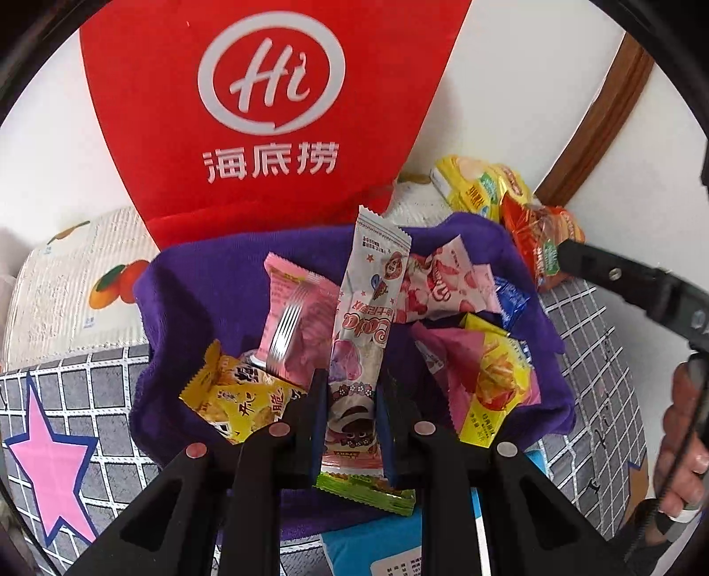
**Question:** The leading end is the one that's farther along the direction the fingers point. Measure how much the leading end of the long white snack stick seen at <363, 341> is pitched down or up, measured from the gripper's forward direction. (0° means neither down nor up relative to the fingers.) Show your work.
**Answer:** Ends: upper <384, 208>; lower <339, 472>
Axis, lower to upper (right, down, forward): (0.17, -0.97, 0.17)
Fingers: (-0.03, -0.20, 0.98)
Result: 69° up

